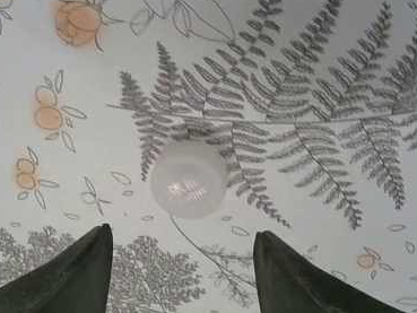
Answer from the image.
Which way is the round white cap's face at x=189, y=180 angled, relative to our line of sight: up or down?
Down.
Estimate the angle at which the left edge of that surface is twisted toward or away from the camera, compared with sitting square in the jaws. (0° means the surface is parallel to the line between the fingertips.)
9° away.
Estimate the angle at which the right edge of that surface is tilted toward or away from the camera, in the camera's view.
11° toward.
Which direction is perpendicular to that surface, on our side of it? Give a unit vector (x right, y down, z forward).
(-0.13, 0.43, -0.89)
